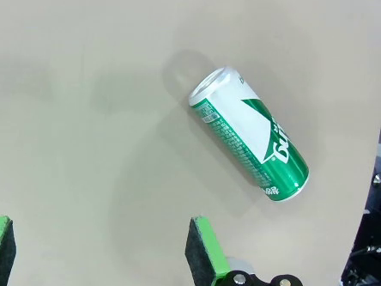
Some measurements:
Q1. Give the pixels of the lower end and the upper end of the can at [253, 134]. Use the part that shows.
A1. [294, 195] and [207, 76]

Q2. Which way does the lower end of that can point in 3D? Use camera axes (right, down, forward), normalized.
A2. (0.62, 0.76, 0.20)

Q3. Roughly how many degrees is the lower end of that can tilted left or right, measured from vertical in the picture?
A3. 36 degrees right

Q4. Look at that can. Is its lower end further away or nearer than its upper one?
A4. further away

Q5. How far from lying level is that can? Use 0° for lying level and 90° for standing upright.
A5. 3 degrees

